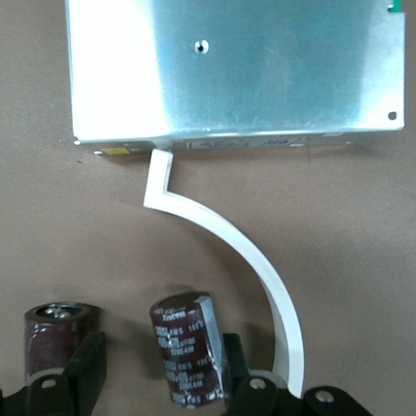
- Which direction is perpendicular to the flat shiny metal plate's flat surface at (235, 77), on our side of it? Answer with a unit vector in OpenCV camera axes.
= x=0.06, y=0.04, z=-1.00
